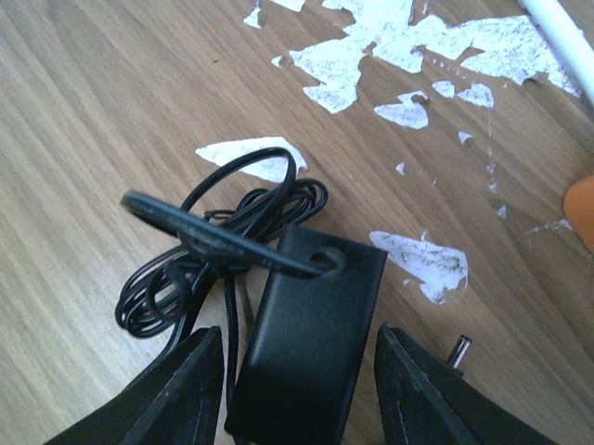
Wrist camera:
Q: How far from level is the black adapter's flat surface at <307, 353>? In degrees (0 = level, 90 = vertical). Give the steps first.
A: Normal (right, down, forward): [-0.03, -0.17, -0.99]
Up: [-0.04, -0.17, -0.99]
Result: 1°.
